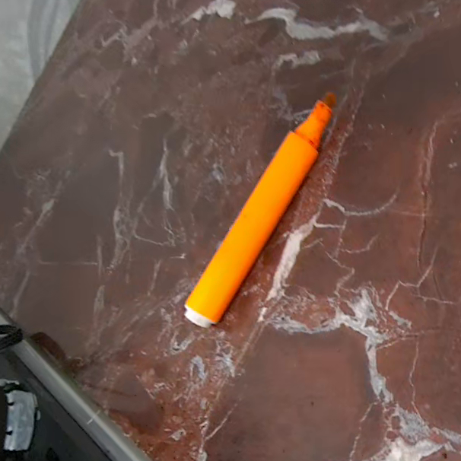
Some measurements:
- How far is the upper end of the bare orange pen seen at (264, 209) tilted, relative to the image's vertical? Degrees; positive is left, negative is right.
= -30
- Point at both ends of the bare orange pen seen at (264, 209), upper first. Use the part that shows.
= (332, 93) and (196, 324)
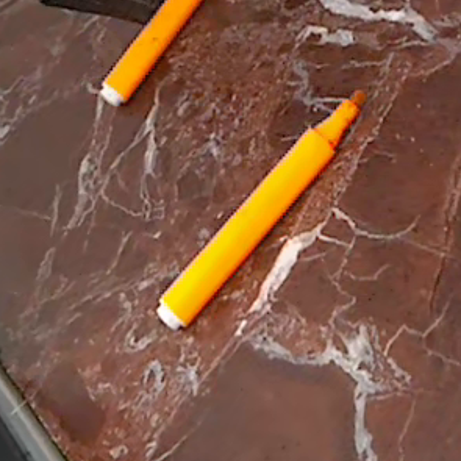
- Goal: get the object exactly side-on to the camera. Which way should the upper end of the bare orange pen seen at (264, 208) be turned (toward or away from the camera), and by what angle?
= 0 degrees
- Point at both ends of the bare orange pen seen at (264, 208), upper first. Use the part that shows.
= (361, 97) and (164, 323)
